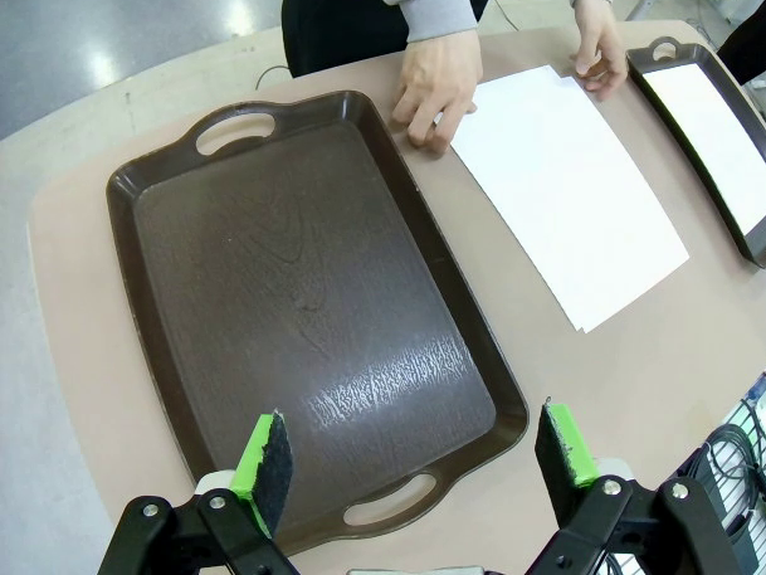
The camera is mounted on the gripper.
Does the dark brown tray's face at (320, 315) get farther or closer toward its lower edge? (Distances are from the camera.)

Closer.

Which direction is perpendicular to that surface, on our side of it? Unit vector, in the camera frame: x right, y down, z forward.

x=0.14, y=-0.27, z=-0.95

